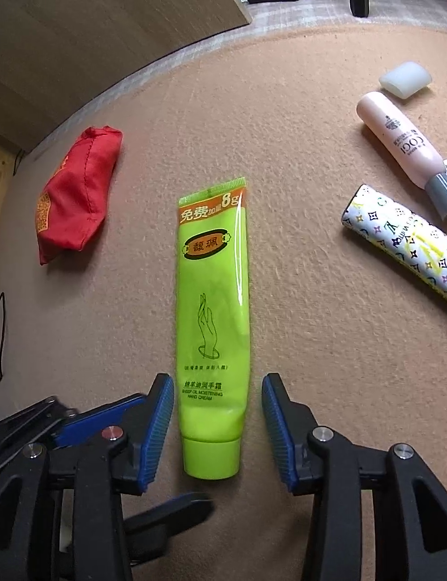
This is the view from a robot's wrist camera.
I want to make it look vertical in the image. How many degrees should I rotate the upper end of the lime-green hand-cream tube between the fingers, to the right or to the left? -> 0 deg.
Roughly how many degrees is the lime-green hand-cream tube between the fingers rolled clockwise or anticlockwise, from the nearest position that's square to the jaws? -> 0 deg.
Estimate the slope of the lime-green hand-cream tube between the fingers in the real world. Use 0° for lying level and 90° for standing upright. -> 4 deg.
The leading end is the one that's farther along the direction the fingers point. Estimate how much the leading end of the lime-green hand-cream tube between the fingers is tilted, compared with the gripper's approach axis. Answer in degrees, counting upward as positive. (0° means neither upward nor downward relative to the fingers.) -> 64
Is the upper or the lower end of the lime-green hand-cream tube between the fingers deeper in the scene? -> The upper end.
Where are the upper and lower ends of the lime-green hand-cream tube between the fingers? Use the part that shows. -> column 214, row 176 and column 212, row 480
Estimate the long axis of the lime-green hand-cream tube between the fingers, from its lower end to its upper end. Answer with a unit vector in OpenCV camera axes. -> x=0.00, y=-0.97, z=0.26
